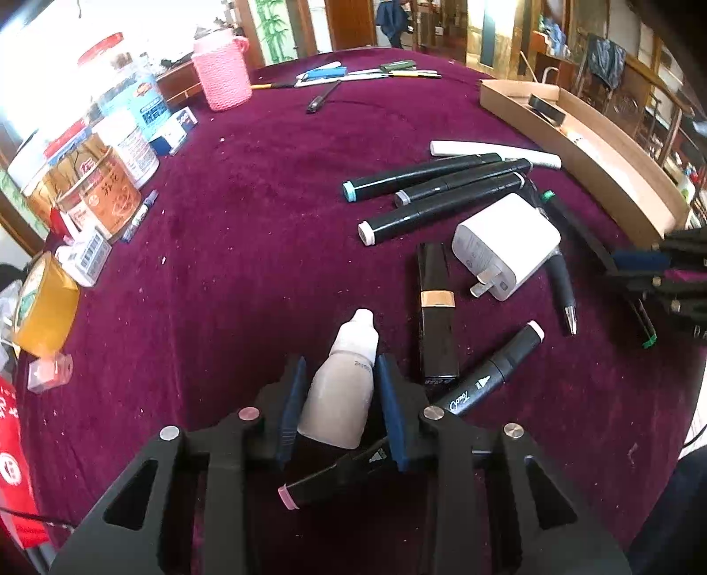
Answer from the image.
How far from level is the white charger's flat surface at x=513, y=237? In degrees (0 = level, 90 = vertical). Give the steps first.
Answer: Normal (right, down, forward): x=-0.05, y=-0.50, z=-0.87
Up: x=-0.07, y=-0.51, z=-0.86
Result: 2 degrees
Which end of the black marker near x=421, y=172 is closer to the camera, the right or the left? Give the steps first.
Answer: Ends: right x=500, y=155; left x=344, y=195
Axis, left to right (right, down, forward): x=0.93, y=-0.35, z=0.09
Result: the left end
